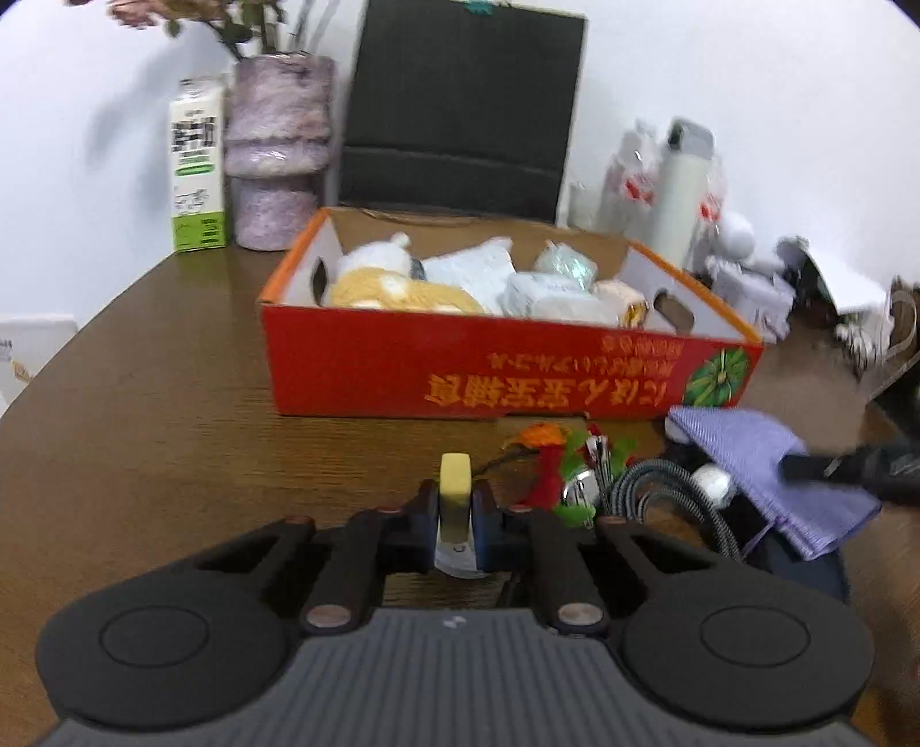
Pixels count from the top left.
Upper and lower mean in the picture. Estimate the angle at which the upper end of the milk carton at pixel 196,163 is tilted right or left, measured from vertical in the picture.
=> left by 1 deg
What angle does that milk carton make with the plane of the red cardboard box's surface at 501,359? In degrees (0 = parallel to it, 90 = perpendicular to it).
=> 4 deg
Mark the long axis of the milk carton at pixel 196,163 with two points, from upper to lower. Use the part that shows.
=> 198,78 and 202,249
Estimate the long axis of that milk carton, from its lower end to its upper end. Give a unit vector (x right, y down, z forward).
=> (0.11, -0.84, -0.53)
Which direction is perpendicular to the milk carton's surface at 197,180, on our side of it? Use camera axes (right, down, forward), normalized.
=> (0.28, 0.54, -0.79)
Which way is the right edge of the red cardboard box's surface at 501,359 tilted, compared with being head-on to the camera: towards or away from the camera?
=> away
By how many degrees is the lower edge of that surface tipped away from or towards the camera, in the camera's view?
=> away by 36 deg
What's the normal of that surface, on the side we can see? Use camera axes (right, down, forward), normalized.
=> (0.14, 0.60, -0.79)
